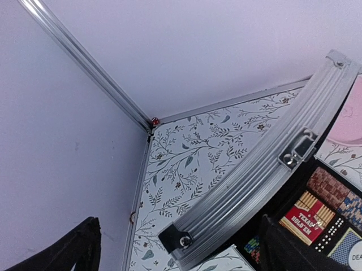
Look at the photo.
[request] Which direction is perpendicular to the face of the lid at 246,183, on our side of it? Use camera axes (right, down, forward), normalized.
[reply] (-0.33, -0.42, -0.84)
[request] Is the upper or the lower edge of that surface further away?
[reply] Upper.
